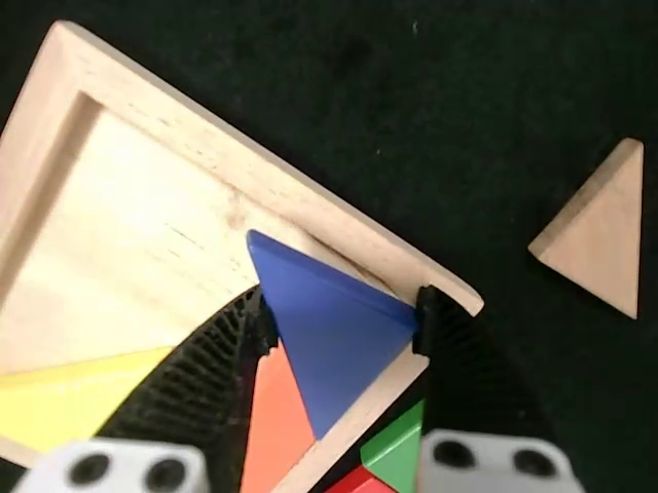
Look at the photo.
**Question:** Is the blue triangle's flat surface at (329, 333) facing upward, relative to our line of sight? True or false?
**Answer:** False.

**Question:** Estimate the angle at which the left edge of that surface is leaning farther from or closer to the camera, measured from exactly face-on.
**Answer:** 1° farther.

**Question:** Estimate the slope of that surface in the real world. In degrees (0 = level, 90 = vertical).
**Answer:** 6°.

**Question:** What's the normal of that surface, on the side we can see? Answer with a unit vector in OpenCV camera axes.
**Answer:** x=-0.02, y=0.47, z=-0.88

